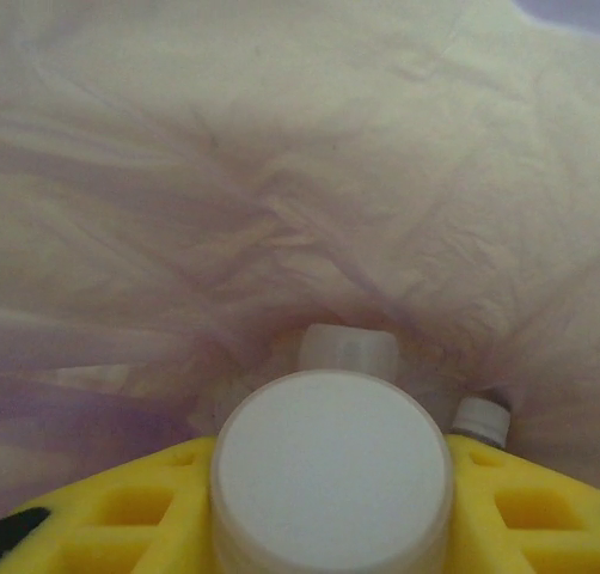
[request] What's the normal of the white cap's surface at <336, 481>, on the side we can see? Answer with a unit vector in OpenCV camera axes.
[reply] (0.01, -0.79, -0.61)
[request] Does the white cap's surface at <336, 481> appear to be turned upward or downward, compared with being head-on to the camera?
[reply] upward
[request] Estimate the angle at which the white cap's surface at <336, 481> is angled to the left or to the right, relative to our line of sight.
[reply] 4° to the right
